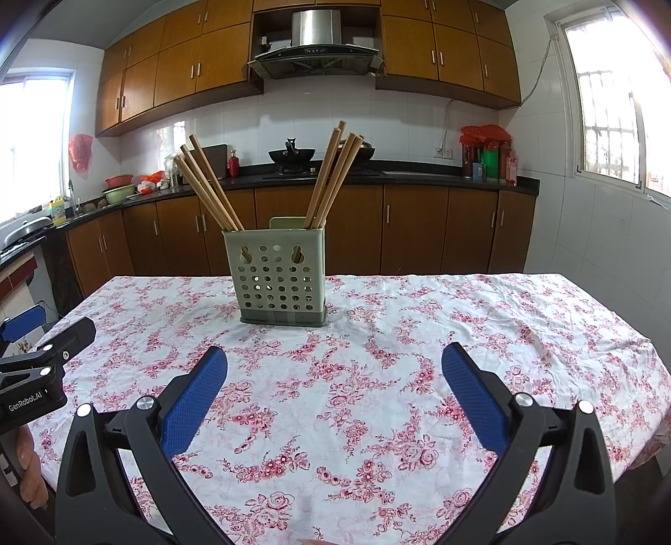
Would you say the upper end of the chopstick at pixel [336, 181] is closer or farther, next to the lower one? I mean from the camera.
closer
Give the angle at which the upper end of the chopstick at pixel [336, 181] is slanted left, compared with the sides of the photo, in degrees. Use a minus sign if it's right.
-24
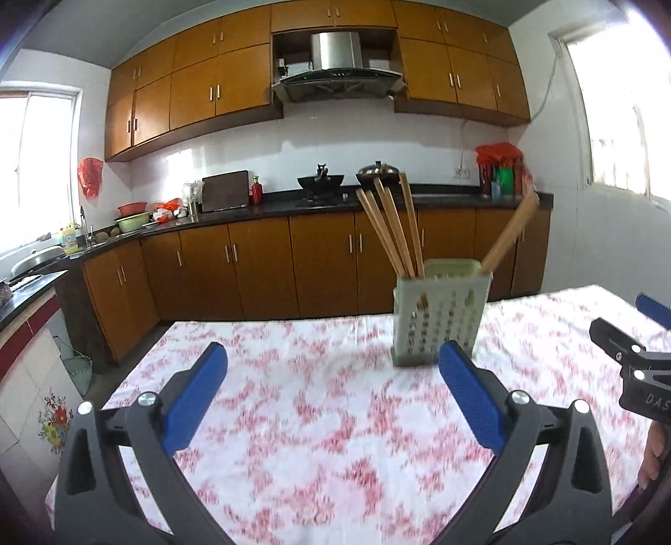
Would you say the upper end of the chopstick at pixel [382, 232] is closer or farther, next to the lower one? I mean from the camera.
closer
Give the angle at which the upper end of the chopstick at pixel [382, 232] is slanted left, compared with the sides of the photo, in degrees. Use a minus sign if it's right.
24
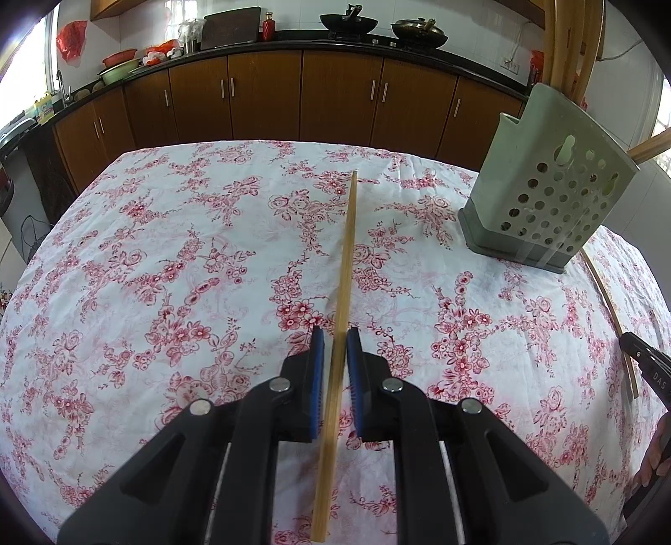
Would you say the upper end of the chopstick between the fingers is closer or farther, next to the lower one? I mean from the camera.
farther
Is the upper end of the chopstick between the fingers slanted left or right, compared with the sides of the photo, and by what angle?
6° right
